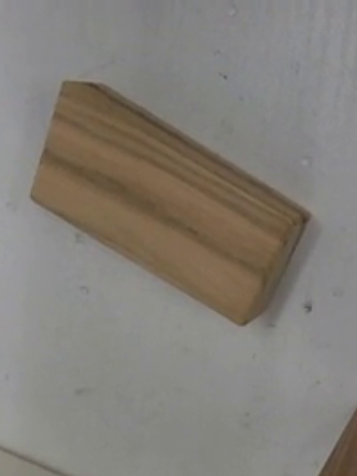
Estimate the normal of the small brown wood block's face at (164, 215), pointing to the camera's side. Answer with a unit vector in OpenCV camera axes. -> (-0.43, 0.13, -0.89)
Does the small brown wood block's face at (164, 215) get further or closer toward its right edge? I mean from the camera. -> closer
